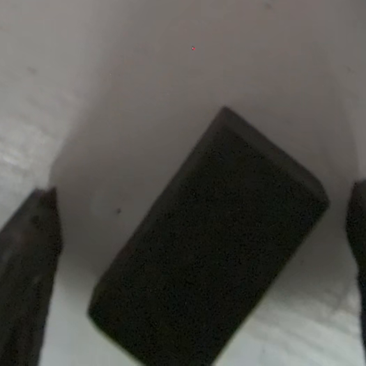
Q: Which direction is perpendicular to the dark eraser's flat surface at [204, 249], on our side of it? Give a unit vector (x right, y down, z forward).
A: x=-0.03, y=0.43, z=-0.90
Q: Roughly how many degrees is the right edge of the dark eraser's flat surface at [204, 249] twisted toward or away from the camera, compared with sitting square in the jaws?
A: 0°.
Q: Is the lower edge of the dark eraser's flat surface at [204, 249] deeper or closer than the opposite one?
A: Deeper.
